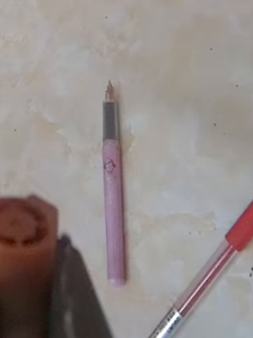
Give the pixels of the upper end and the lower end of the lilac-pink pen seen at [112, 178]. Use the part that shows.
[108, 83] and [117, 284]
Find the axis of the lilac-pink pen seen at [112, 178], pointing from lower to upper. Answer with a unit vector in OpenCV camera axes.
(-0.03, -0.97, 0.25)
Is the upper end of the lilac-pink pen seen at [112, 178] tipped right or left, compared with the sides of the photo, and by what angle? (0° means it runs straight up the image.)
left by 2°
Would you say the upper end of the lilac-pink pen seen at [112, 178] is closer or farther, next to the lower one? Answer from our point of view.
farther
